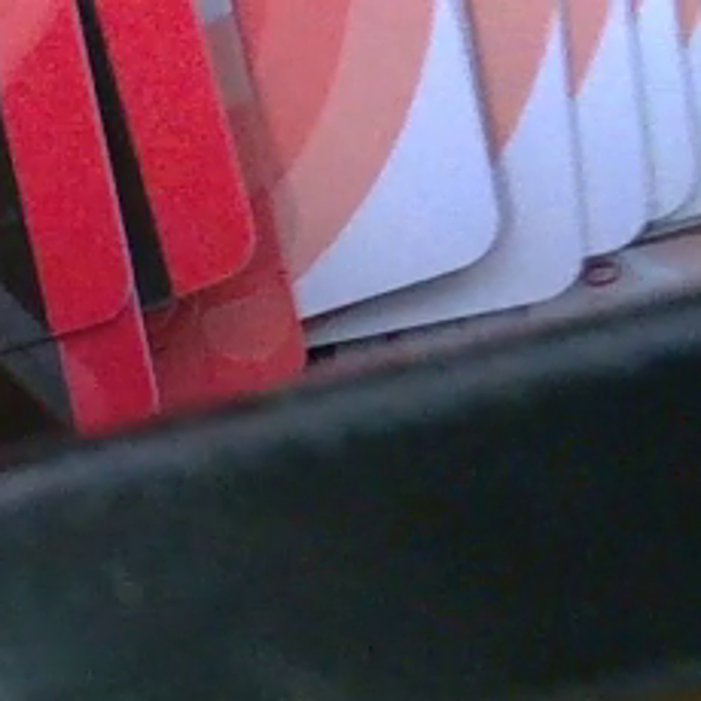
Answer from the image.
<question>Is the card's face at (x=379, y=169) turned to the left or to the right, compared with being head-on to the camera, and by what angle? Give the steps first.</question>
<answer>Normal (right, down, forward): (0.03, -0.05, -1.00)
Result: To the right by 3°.</answer>
